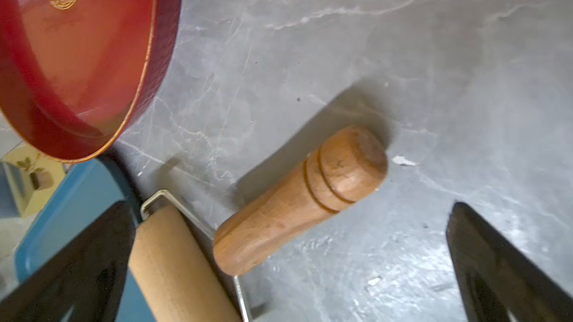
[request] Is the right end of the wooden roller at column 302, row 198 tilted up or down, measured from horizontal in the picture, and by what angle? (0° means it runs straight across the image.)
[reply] 36 deg up.
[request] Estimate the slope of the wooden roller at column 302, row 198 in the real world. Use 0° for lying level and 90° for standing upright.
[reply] 0 deg.
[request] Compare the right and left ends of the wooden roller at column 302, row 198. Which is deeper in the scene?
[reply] Left.
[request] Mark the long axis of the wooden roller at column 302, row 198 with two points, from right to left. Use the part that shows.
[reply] column 379, row 142 and column 215, row 261
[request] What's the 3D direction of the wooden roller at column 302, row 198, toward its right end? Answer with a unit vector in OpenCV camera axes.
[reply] (0.62, -0.46, -0.64)
